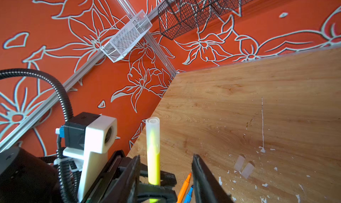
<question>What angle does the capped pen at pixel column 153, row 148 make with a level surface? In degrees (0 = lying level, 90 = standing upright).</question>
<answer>47°</answer>
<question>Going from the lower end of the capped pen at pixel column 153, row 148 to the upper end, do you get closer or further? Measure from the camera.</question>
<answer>Closer</answer>
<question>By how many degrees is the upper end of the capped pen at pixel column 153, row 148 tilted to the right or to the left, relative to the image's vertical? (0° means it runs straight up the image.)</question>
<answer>0°</answer>
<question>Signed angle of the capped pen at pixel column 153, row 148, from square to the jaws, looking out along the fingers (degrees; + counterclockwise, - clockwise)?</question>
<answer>-1</answer>
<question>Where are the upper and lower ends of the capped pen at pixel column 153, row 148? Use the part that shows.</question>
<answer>column 153, row 116 and column 153, row 186</answer>
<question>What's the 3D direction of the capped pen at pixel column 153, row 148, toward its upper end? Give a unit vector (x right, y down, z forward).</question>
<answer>x=0.03, y=-0.96, z=-0.29</answer>
